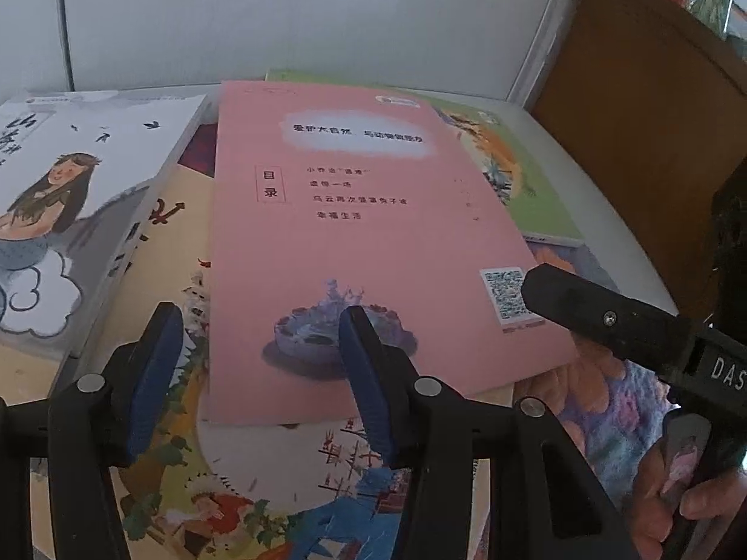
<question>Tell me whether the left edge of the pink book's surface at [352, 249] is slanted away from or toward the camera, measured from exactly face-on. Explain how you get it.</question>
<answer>Normal (right, down, forward): x=0.33, y=-0.56, z=-0.76
Result: toward the camera</answer>
